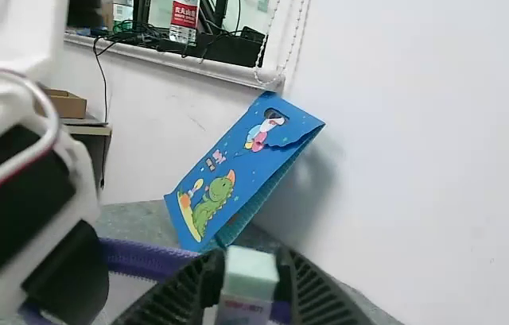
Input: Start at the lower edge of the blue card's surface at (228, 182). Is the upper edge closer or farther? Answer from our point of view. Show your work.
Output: Normal (right, down, forward): [-0.61, -0.47, -0.64]
Result: farther
